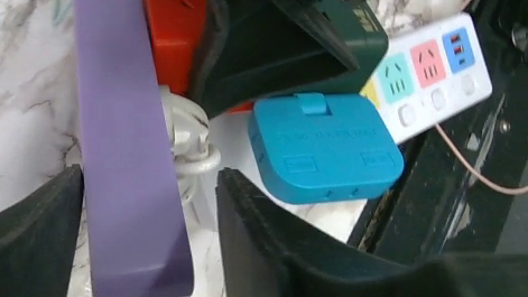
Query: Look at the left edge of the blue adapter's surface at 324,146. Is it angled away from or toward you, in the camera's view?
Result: Toward me.
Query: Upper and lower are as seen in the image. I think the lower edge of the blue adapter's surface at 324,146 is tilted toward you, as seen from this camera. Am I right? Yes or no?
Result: Yes.
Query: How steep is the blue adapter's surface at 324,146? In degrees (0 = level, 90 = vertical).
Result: 31 degrees.
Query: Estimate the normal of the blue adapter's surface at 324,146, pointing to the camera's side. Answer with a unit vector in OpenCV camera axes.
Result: x=0.23, y=-0.48, z=-0.85
